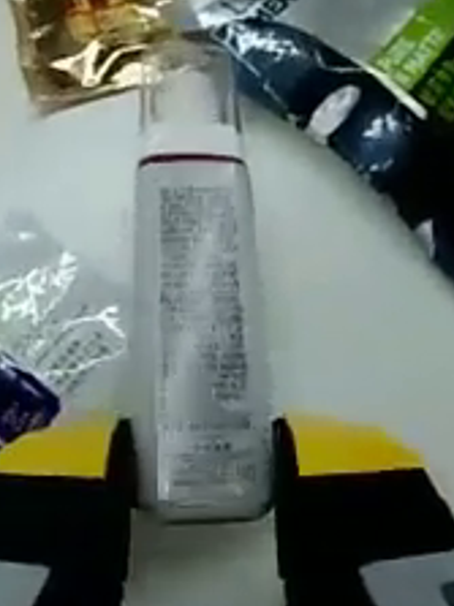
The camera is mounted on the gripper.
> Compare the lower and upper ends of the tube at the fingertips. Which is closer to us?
Lower.
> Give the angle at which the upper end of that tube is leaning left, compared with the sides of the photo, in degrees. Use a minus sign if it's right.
2
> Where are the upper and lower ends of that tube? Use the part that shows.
<188, 41> and <204, 522>
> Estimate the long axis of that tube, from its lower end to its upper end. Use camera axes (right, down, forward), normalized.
x=-0.06, y=-0.91, z=0.41
